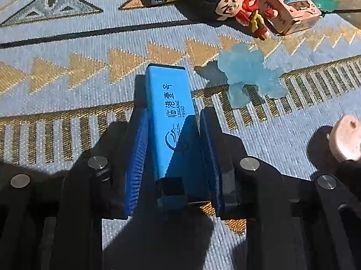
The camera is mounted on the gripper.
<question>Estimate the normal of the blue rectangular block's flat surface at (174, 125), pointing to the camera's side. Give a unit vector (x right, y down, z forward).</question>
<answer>(0.27, -0.39, -0.88)</answer>
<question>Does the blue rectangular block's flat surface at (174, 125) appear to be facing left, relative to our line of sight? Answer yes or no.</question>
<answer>No</answer>
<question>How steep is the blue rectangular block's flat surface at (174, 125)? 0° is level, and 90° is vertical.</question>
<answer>8 deg</answer>
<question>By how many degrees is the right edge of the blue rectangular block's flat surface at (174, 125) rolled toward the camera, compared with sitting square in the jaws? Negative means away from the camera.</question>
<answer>-13</answer>
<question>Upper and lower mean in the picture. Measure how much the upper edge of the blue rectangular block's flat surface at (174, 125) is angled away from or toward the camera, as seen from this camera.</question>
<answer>26 deg away</answer>
